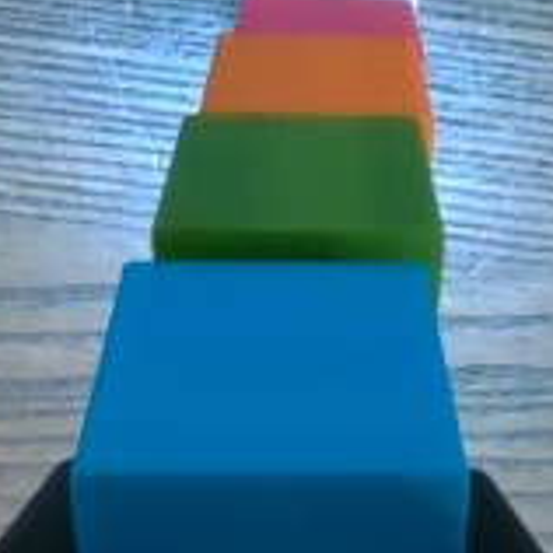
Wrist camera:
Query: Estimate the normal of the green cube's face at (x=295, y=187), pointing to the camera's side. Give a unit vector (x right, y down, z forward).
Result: x=0.00, y=-0.82, z=-0.57
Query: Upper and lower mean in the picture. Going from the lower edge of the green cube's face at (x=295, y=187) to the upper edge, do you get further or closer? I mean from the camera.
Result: further
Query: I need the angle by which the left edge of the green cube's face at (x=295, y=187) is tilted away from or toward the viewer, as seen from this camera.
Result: toward the viewer by 1 degree
